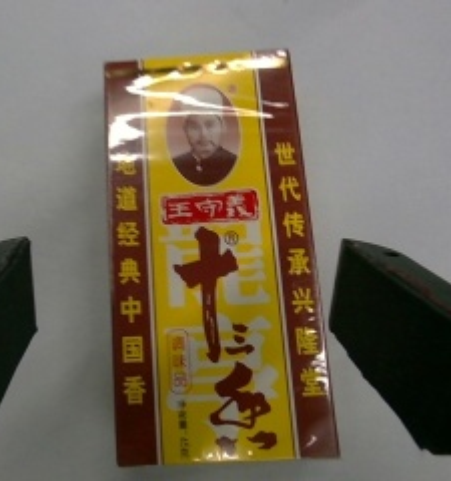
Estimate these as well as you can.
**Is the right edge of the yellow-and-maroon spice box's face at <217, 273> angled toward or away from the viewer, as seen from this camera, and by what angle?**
6 degrees away

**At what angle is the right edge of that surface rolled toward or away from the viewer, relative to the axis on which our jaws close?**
4 degrees toward

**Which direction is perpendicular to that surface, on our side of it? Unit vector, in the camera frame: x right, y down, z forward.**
(0.11, -0.19, -0.97)

